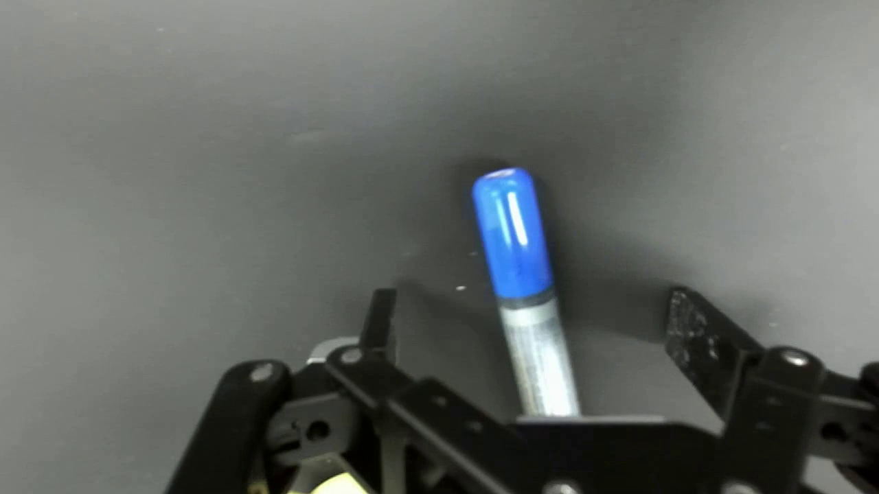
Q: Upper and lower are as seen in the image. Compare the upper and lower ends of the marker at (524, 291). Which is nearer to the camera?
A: upper
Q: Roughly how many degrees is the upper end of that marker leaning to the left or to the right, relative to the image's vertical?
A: 12° left
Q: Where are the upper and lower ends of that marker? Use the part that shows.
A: (498, 170) and (551, 419)
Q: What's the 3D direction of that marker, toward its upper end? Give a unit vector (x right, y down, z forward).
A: (-0.24, -0.92, -0.31)
